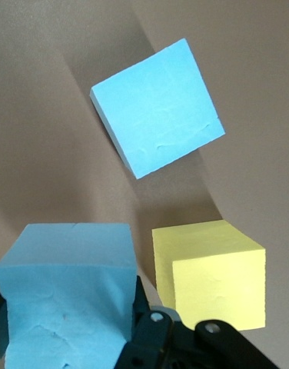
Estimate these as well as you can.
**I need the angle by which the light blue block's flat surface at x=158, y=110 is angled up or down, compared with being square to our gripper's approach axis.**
Down by 8 deg

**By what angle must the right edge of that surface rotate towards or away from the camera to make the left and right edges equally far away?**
Turn it towards the camera by 14 deg

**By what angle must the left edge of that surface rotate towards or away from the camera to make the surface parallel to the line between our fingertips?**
Turn it away from the camera by 2 deg

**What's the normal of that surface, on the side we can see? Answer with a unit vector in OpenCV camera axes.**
(0.20, 0.22, -0.96)

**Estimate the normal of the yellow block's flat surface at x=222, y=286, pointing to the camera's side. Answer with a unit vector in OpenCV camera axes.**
(0.19, 0.19, -0.96)

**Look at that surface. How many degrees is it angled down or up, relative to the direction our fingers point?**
Down by 7 deg

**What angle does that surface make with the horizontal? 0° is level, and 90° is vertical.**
1 deg

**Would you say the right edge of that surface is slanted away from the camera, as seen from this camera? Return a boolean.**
True

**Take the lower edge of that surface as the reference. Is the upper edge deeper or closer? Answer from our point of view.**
Closer

